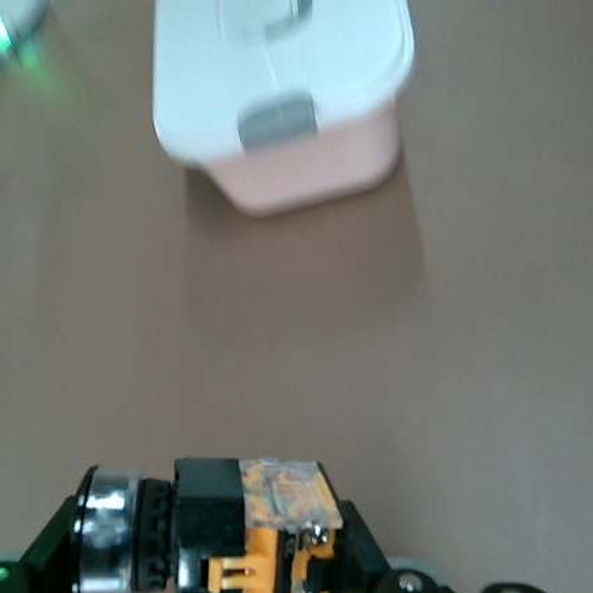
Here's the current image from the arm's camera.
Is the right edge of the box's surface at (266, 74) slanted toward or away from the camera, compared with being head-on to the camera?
Toward.
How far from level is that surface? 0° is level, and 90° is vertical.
1°.
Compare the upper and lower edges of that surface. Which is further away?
Upper.
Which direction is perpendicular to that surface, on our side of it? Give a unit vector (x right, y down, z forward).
(-0.26, -0.38, -0.89)
